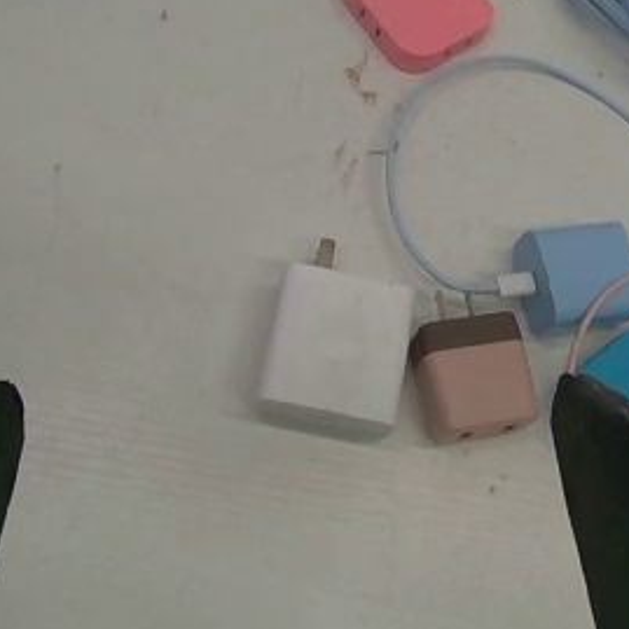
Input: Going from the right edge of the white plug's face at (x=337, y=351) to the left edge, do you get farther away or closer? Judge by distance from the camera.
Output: closer
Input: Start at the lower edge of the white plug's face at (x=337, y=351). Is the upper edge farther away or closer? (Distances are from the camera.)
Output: farther away
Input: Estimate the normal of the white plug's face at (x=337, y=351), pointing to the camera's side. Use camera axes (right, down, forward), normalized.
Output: (0.11, -0.29, -0.95)
